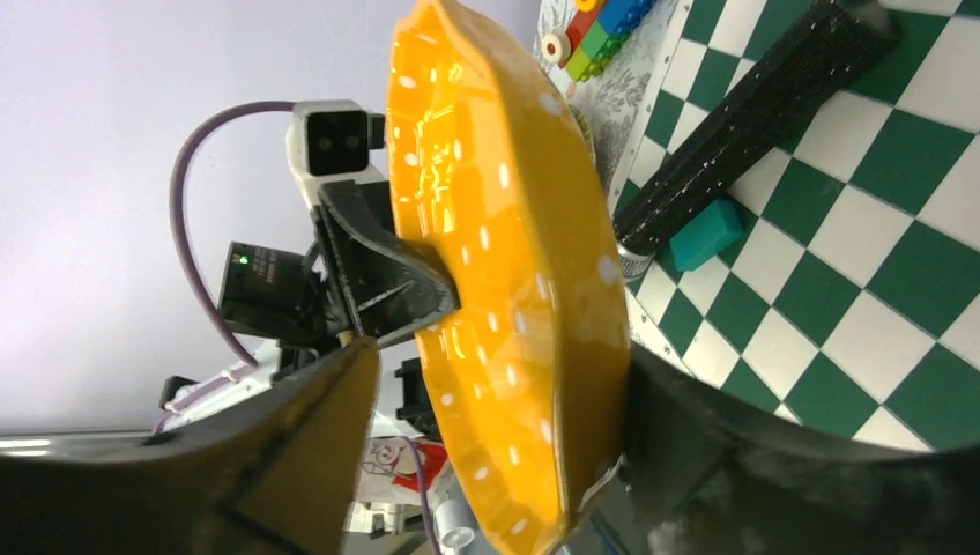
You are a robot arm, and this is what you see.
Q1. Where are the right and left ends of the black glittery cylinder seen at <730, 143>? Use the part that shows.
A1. <877, 2> and <621, 249>

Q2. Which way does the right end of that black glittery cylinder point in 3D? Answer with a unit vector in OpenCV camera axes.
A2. x=0.32, y=-0.47, z=-0.82

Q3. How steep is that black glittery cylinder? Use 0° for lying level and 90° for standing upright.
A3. 2°

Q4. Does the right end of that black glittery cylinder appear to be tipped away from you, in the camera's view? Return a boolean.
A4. false

